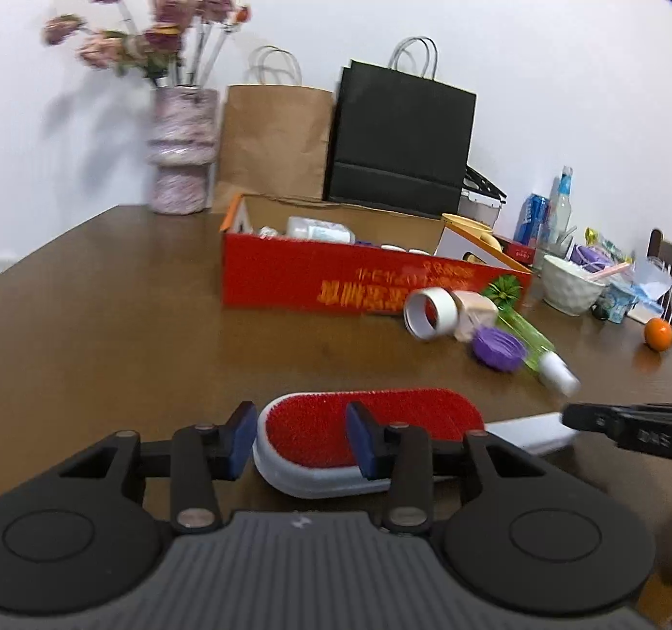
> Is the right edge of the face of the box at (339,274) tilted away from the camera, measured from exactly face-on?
yes
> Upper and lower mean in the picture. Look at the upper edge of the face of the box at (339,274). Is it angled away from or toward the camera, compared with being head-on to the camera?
toward
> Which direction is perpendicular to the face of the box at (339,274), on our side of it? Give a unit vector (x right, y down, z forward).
x=0.18, y=0.50, z=-0.84
